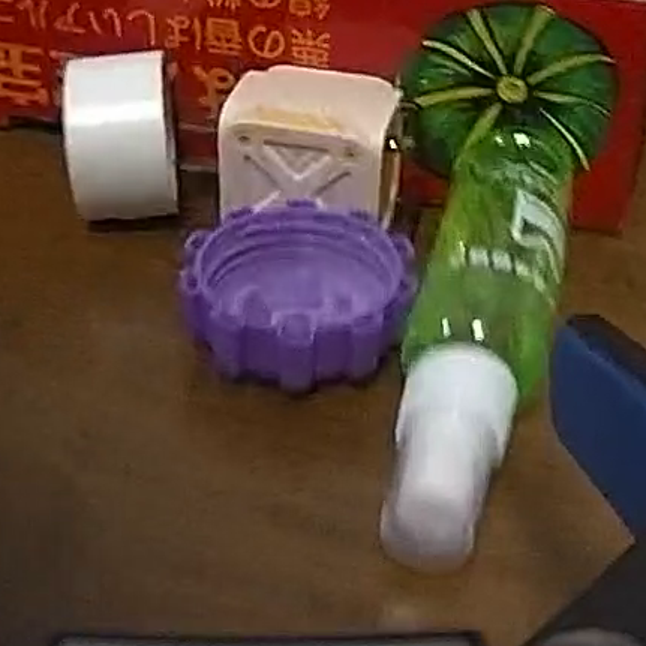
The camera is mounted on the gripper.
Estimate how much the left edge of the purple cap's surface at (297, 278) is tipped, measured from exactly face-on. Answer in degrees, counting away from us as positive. -2
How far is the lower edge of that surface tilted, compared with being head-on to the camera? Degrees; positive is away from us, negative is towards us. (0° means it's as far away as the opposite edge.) -47
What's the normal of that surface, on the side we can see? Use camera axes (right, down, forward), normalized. x=0.04, y=-0.70, z=-0.71
